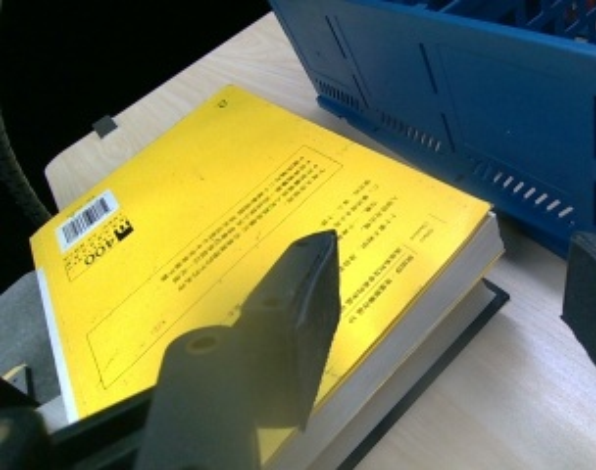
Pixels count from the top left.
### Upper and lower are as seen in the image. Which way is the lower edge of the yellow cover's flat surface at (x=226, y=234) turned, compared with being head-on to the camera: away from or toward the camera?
Toward the camera.

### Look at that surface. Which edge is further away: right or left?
The left edge.

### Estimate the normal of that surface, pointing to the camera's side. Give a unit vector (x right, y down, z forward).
[-0.51, -0.59, -0.63]

